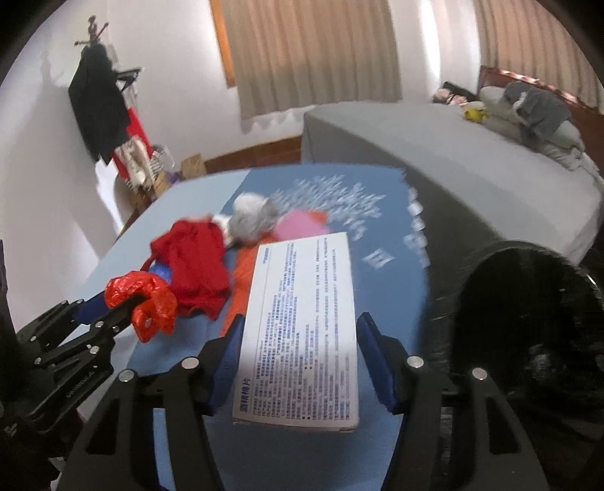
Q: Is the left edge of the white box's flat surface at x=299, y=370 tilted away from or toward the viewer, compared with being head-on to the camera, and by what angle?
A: away from the viewer by 11°
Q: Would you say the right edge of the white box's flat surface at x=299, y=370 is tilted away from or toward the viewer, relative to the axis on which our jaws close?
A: toward the viewer
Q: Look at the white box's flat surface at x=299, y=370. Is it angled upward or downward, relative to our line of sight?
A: upward
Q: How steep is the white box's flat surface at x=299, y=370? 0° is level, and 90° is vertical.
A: 10°
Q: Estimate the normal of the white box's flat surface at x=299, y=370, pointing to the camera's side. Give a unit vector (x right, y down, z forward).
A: [-0.18, -0.62, -0.76]
